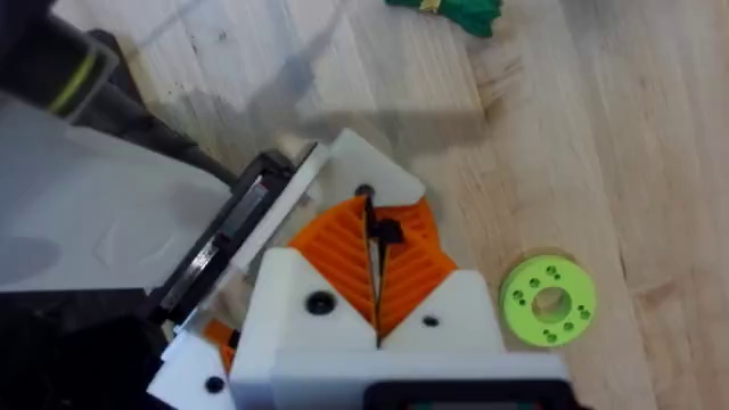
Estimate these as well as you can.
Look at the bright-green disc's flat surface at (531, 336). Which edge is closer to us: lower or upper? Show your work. Normal (right, down, forward): x=0.01, y=0.18, z=-0.98
Result: the upper edge
